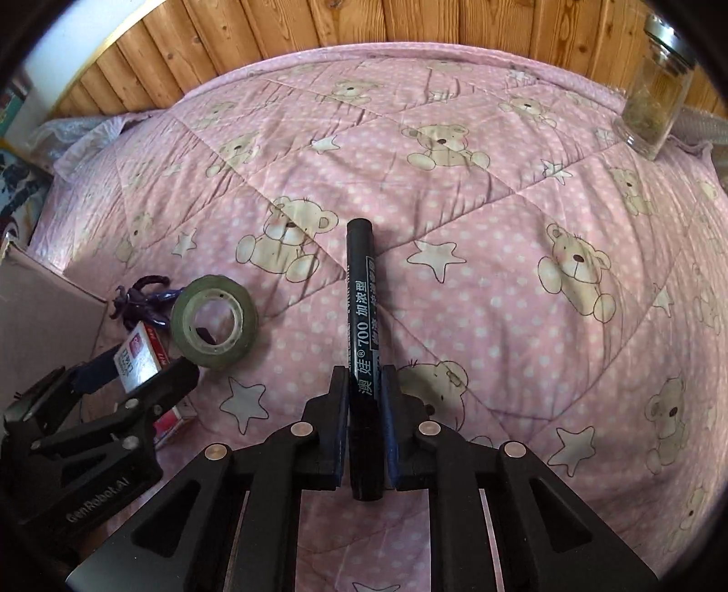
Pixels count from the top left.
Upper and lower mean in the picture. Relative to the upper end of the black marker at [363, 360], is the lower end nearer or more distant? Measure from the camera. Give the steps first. Ends: lower [367, 500]; upper [358, 218]
Axis, upper to lower (right, down, forward): (0.03, 0.90, -0.43)
Result: nearer
